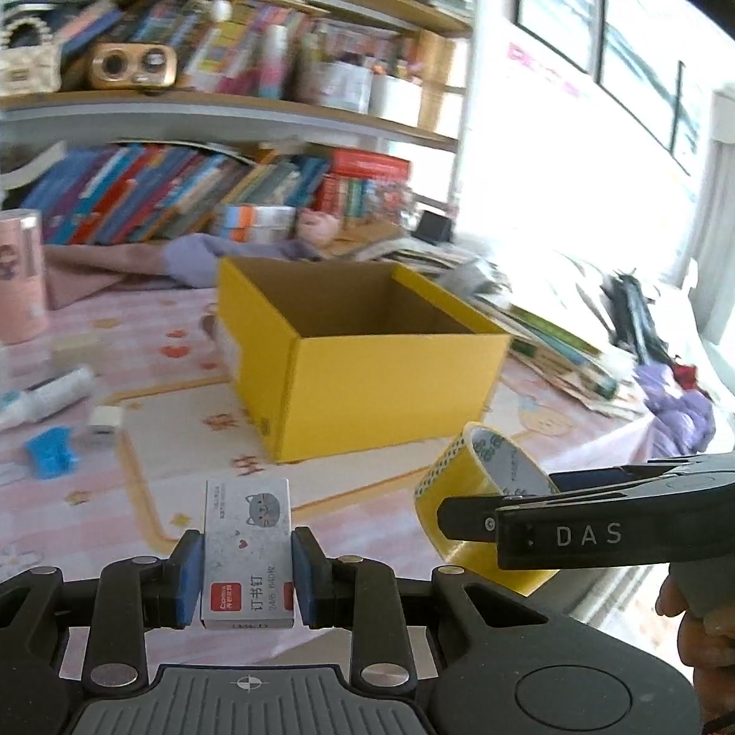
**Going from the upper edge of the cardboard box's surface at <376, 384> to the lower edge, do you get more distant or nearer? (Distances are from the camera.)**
More distant

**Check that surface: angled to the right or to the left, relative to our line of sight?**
To the right

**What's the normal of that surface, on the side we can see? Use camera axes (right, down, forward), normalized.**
x=0.50, y=0.50, z=-0.71

